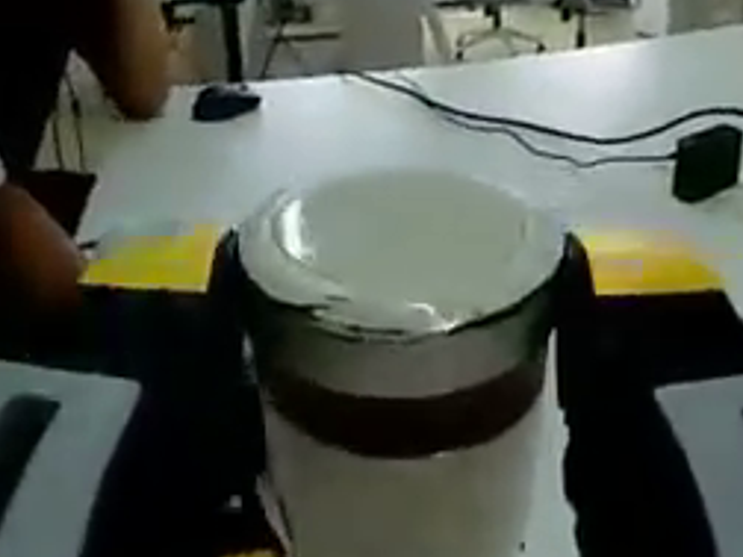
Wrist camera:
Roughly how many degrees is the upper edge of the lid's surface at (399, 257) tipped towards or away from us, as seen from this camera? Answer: Away by 51°
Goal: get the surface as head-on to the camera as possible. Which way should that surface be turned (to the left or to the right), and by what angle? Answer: 0°
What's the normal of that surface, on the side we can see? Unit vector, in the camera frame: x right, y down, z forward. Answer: [-0.02, -0.75, -0.66]
